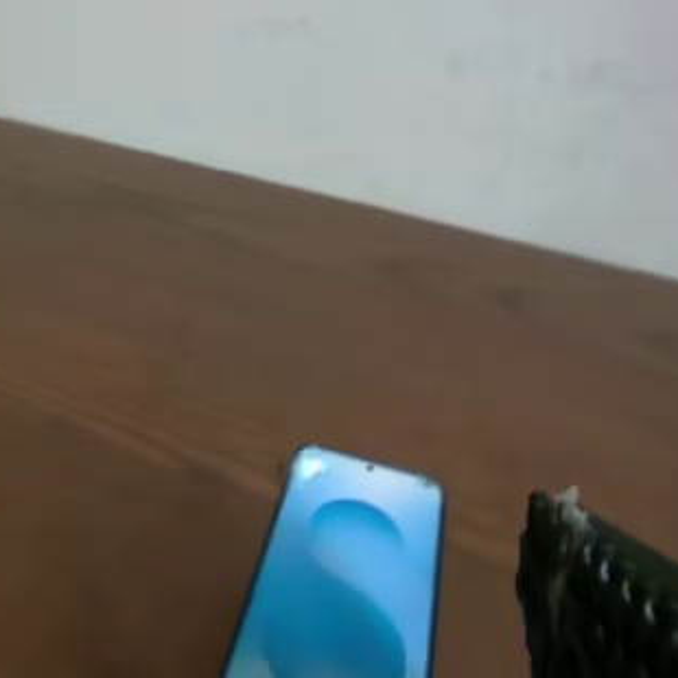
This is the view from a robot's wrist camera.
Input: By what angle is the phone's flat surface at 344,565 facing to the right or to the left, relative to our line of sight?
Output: 13° to the right
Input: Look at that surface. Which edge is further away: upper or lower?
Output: The upper edge
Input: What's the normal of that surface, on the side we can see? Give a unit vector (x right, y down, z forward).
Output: x=0.17, y=-0.77, z=-0.61
